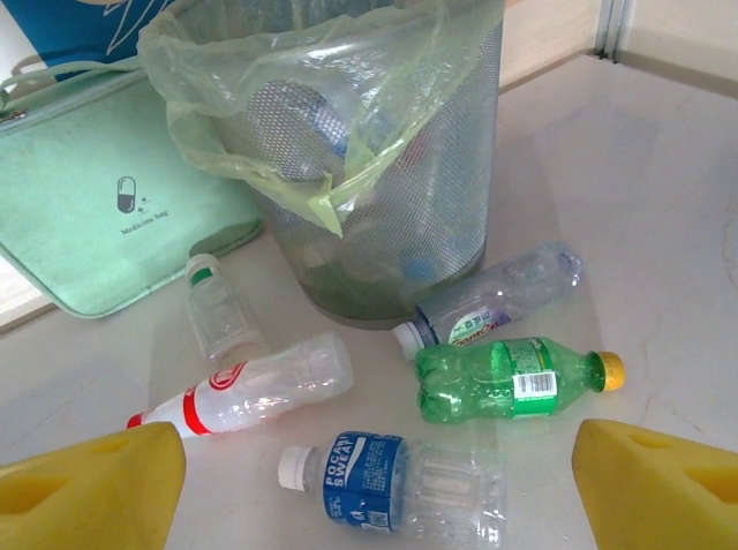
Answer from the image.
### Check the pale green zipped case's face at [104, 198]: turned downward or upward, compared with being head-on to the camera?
downward

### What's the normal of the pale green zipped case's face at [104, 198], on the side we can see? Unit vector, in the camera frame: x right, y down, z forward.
x=0.52, y=0.53, z=-0.67

